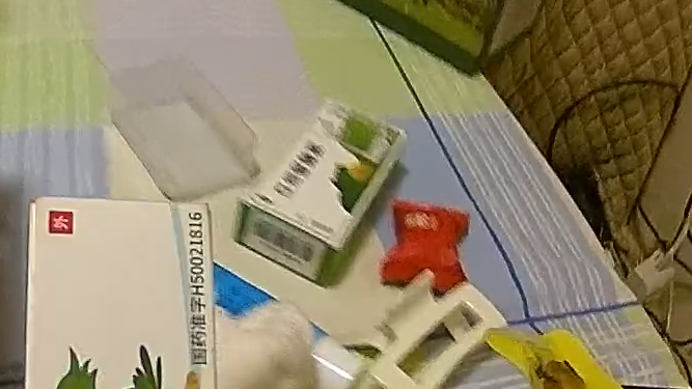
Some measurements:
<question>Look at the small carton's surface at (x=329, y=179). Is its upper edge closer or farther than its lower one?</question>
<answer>farther</answer>
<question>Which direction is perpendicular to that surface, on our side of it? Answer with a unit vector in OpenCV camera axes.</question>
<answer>x=0.25, y=-0.72, z=-0.65</answer>
